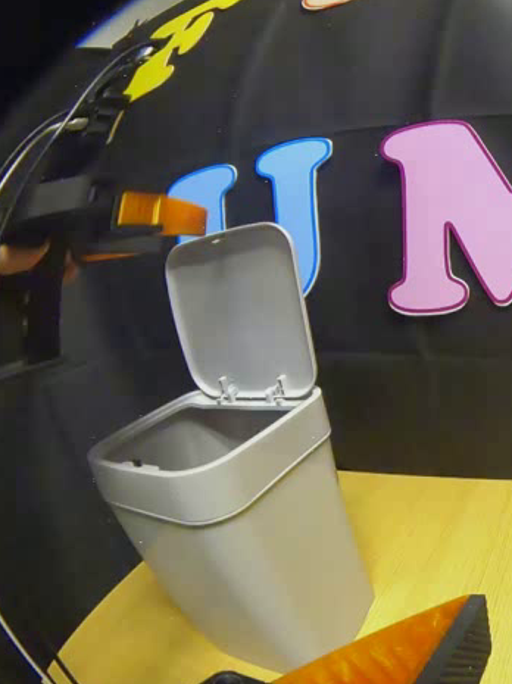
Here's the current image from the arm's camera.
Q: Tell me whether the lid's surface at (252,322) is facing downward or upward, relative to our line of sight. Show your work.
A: Normal (right, down, forward): x=-0.66, y=0.32, z=-0.68
Result: Downward.
